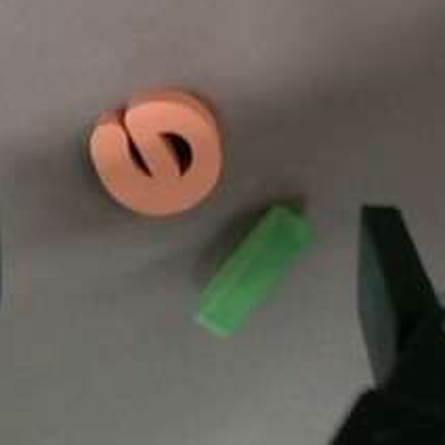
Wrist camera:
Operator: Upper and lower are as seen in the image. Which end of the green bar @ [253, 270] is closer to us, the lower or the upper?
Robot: the upper end
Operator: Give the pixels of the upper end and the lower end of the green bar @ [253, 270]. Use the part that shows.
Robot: [301, 215] and [204, 328]
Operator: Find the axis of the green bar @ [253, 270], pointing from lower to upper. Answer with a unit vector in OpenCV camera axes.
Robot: [0.63, -0.71, -0.32]
